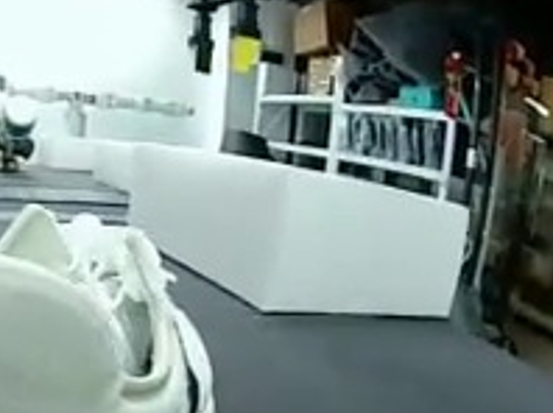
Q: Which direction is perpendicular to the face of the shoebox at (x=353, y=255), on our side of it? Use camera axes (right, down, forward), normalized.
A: (0.56, 0.19, -0.81)
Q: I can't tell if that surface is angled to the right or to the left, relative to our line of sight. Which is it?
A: To the right
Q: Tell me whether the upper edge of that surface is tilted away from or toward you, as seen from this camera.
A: Toward me
